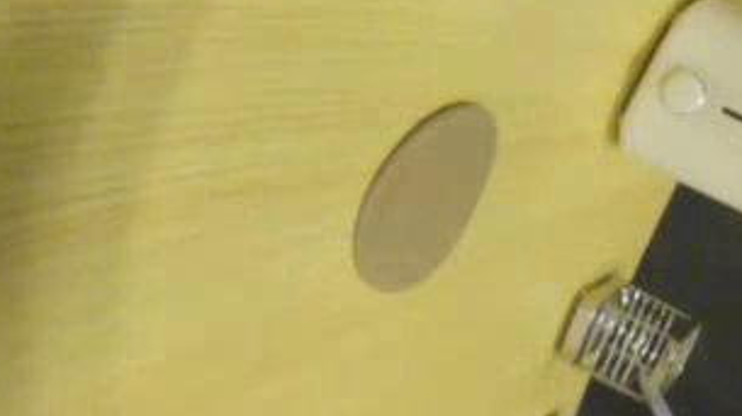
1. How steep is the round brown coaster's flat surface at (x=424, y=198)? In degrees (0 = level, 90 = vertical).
1°
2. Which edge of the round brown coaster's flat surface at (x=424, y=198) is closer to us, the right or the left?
Left
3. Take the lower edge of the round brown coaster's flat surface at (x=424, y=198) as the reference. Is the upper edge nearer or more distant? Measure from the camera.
Nearer
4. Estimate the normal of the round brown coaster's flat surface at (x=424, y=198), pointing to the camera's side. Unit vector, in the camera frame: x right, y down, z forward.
(0.70, 0.48, -0.53)
